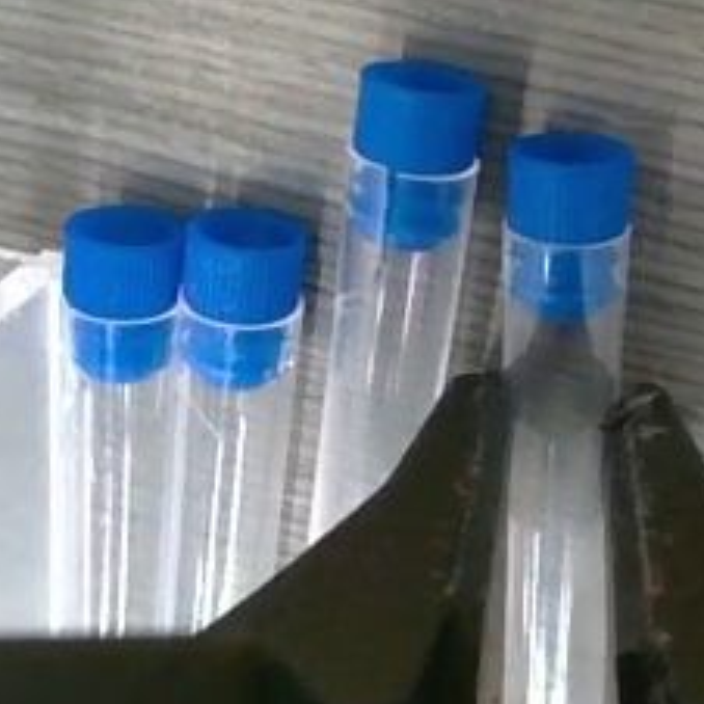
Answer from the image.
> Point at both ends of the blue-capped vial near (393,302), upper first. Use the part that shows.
(441,64) and (345,545)
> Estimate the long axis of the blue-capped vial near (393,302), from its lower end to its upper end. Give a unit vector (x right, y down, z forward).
[0.14, -0.78, -0.61]
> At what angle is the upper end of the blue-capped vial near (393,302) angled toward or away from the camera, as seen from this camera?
37 degrees toward
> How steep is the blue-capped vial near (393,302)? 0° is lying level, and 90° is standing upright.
10 degrees
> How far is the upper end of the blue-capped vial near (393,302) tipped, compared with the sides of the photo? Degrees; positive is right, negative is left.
11
